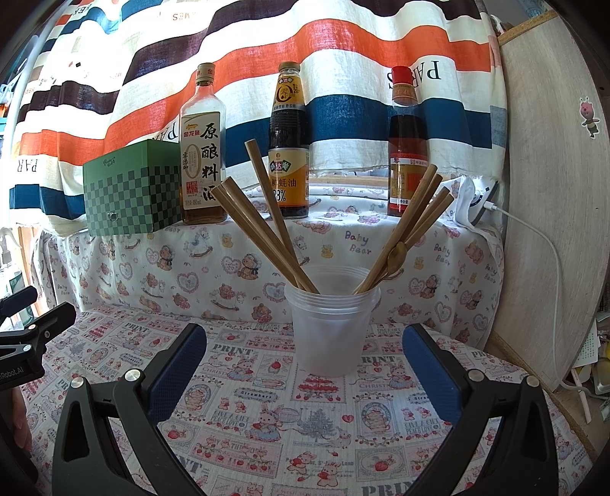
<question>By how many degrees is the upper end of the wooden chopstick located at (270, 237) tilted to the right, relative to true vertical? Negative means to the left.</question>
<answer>-36</answer>
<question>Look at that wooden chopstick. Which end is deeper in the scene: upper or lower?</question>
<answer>lower</answer>
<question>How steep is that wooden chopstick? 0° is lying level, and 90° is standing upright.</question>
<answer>54°</answer>
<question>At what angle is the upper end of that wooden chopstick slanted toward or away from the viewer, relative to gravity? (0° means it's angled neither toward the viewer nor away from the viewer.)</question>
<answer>0°</answer>
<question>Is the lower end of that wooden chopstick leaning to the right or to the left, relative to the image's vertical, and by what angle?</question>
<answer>38° right</answer>
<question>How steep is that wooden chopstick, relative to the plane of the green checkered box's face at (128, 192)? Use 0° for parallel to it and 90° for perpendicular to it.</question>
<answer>2°</answer>
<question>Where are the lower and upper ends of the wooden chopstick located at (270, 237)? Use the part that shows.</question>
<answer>(316, 295) and (225, 179)</answer>
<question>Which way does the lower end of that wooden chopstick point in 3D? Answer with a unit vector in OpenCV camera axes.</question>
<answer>[0.58, 0.77, 0.28]</answer>
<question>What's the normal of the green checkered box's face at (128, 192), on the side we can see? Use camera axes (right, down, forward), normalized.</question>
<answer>[-0.02, 0.31, -0.95]</answer>
